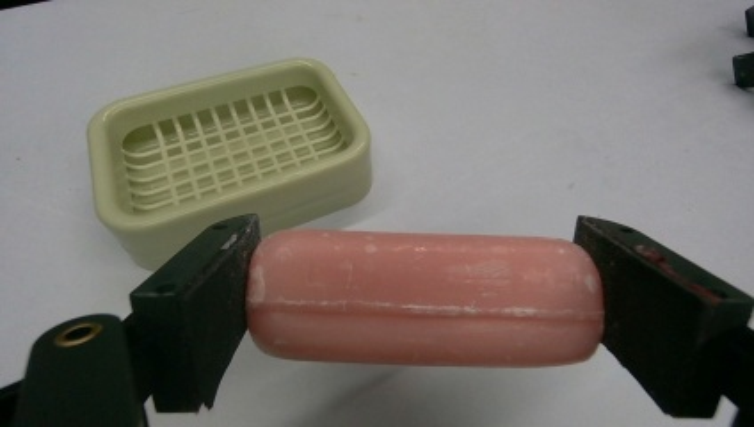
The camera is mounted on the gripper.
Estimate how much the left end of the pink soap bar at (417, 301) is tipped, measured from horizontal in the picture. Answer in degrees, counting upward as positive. 3
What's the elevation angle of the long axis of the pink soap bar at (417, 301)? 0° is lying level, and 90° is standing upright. 2°
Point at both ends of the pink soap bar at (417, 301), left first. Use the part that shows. (247, 291) and (603, 311)
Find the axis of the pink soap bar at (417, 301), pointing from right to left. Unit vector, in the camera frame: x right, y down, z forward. x=-1.00, y=-0.05, z=0.03
